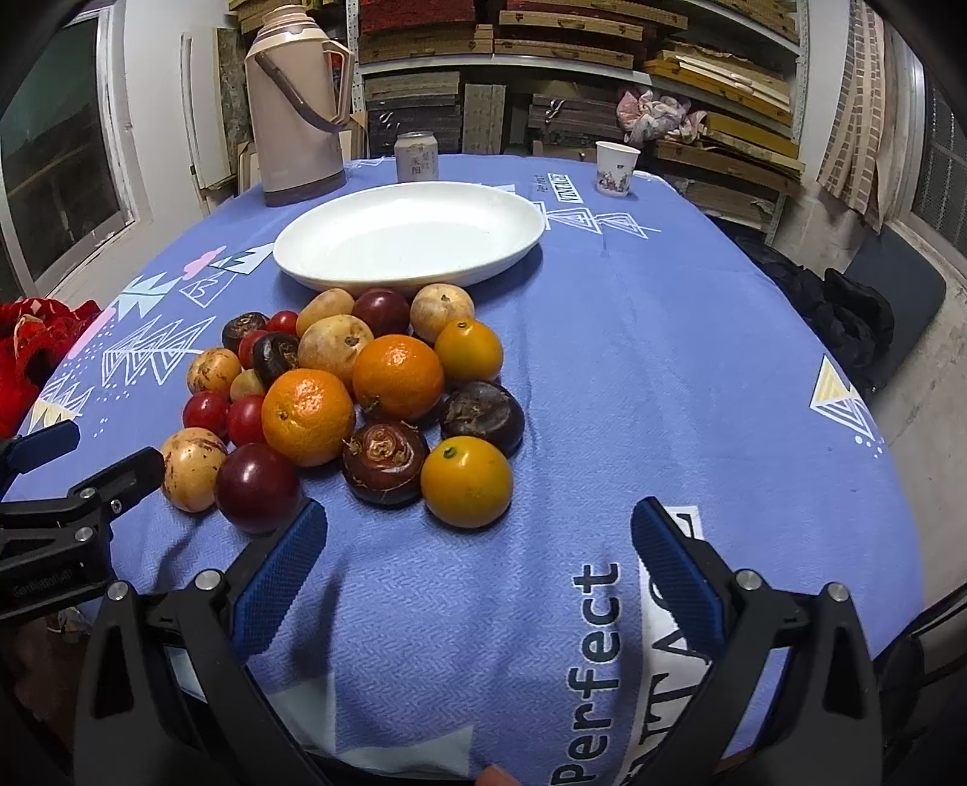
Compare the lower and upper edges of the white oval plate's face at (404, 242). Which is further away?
Upper.
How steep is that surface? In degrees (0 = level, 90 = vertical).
3°.
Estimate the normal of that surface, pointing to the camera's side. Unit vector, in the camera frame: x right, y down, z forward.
x=0.02, y=-0.65, z=-0.76
